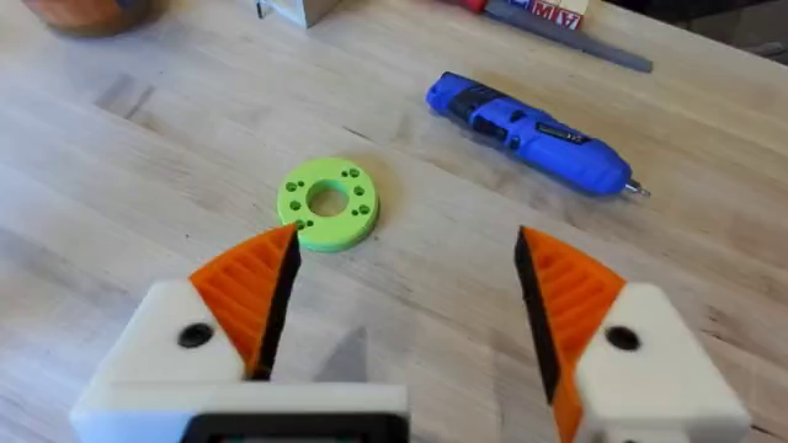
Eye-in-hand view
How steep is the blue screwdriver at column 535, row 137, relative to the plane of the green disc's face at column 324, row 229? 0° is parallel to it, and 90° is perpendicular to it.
2 degrees
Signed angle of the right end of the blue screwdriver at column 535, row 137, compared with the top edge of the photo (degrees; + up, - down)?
-28
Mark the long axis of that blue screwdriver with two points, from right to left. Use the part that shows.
column 647, row 197 and column 433, row 81
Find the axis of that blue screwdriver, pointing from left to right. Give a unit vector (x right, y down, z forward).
x=0.82, y=0.53, z=-0.24
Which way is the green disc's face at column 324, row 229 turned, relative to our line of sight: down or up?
Up
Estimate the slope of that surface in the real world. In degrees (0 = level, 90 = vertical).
1 degree
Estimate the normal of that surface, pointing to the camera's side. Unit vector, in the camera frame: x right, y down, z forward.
x=0.03, y=-0.41, z=-0.91
